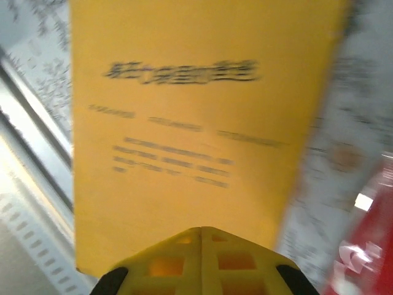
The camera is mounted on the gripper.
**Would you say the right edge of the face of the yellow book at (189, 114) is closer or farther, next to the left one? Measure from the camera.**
Closer.

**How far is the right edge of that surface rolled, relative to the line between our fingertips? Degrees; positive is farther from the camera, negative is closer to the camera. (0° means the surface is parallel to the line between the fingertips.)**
-16

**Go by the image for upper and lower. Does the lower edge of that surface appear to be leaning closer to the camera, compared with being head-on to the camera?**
No.

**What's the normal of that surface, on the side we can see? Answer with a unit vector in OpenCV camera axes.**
(-0.27, 0.27, -0.92)

